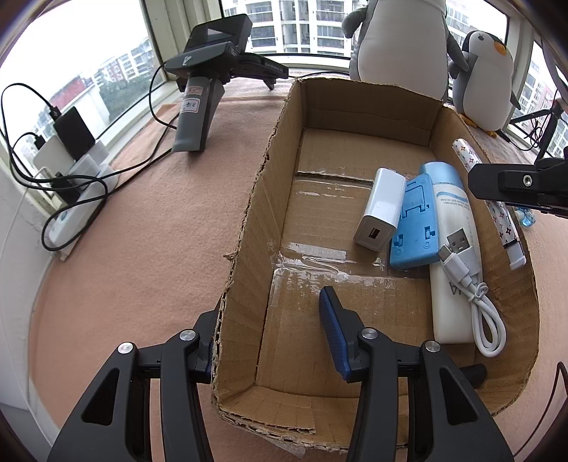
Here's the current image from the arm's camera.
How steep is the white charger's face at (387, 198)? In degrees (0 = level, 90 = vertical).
3°
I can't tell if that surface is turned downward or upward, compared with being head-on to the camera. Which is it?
upward
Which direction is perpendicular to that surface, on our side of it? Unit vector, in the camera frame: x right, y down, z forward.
x=-0.03, y=-0.49, z=-0.87
